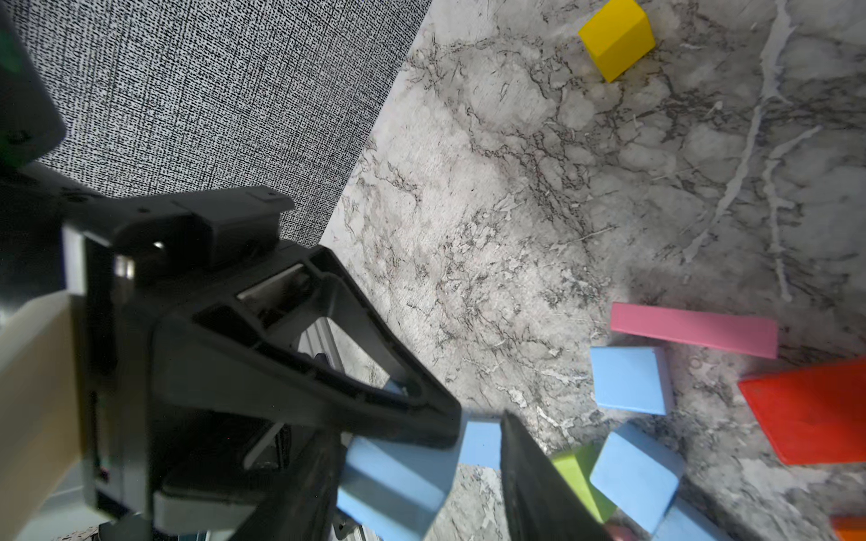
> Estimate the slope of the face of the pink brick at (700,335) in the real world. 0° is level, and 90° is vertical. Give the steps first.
Normal (right, down, forward): [-0.71, -0.14, -0.69]
Up: [-0.70, -0.17, -0.70]
Result: 2°.
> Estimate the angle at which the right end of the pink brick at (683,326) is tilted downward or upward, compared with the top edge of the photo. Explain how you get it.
Ends: right (777,342); left (611,314)
Result: Downward by 9°.
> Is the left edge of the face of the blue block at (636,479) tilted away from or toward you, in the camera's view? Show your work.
Normal (right, down, forward): [-0.70, -0.14, -0.70]
Result: Away from me.
